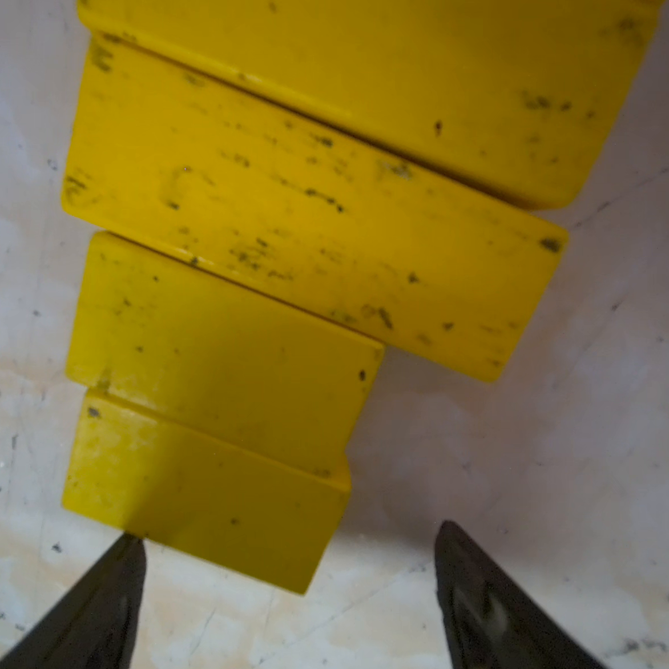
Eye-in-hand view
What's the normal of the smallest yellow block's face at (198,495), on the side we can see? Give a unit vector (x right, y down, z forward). (0.08, 0.24, -0.97)
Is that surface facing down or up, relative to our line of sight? Down
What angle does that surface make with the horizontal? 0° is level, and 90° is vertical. 1°
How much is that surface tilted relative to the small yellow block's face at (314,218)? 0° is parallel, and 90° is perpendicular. 1°
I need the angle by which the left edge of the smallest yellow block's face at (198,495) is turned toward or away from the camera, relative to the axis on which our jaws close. Away by 2°
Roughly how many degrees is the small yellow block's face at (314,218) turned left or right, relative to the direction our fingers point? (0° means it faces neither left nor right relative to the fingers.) Left by 3°
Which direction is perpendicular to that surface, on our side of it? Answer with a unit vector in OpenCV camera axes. (0.06, 0.24, -0.97)
